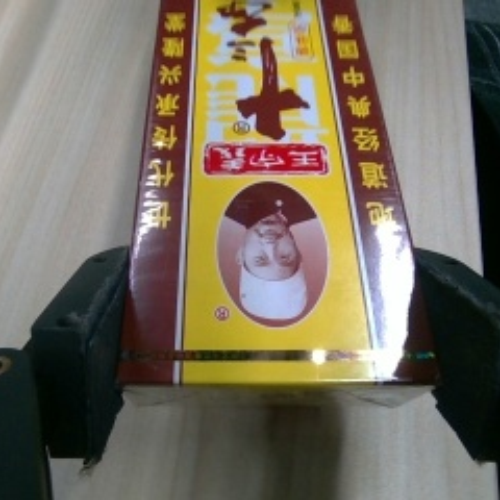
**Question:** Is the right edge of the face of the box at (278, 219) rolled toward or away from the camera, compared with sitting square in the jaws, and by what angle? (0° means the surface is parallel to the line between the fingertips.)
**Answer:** 0°

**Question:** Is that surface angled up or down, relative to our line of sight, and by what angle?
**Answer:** 32° up

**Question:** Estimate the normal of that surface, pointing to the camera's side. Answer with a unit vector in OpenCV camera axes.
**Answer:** [0.04, -0.48, -0.88]

